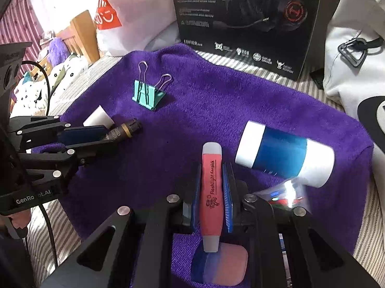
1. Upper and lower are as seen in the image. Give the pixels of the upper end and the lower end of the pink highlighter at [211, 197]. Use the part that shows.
[213, 142] and [210, 252]
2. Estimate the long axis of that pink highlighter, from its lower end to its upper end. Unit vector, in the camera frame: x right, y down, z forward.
x=0.10, y=-0.79, z=0.60
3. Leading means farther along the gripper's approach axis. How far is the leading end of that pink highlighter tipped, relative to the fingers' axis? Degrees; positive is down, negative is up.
-31
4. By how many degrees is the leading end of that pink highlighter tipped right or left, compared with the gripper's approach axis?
1 degree right
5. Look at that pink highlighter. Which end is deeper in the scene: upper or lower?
the upper end
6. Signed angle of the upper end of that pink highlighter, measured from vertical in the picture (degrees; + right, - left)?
1
